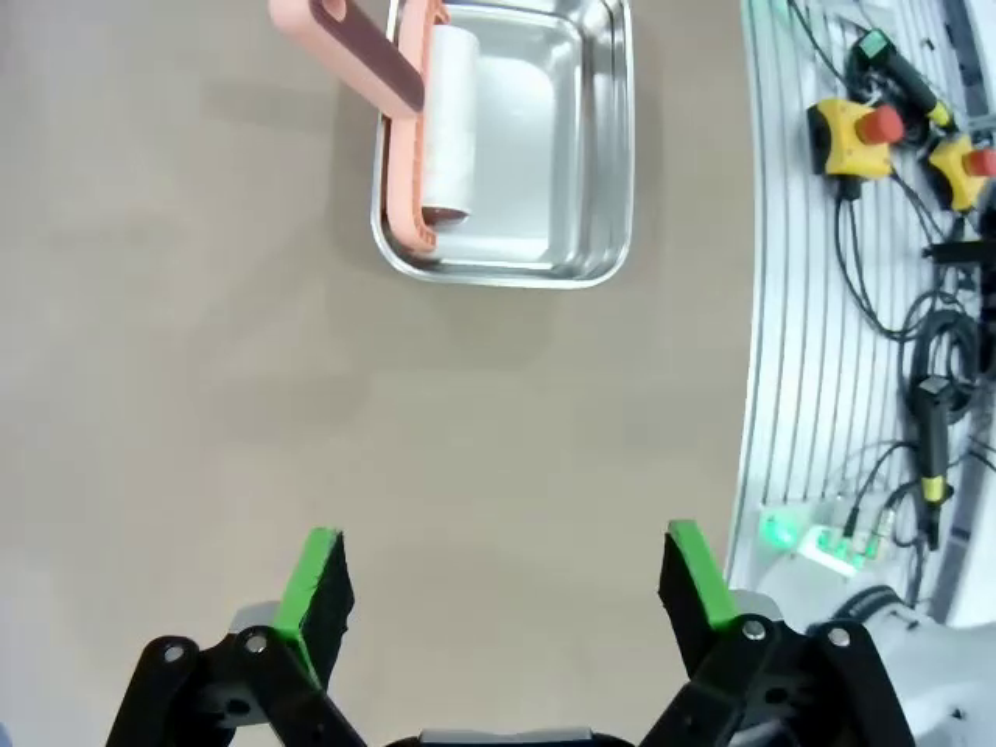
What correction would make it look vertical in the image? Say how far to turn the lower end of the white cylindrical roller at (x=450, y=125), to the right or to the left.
turn it right by 3°

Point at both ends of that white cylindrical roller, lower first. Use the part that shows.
(x=447, y=224) and (x=456, y=25)

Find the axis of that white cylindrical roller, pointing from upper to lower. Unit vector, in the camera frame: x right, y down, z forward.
(-0.03, 0.99, 0.10)

